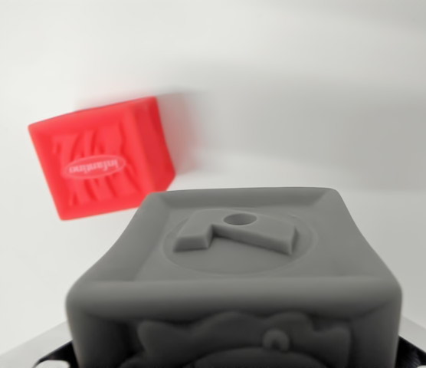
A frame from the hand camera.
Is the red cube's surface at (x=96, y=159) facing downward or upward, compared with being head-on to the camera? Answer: downward
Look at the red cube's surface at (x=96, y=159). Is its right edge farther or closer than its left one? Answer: closer
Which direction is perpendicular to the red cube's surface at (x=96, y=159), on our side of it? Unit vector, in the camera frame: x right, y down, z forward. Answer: x=-0.11, y=0.25, z=-0.96
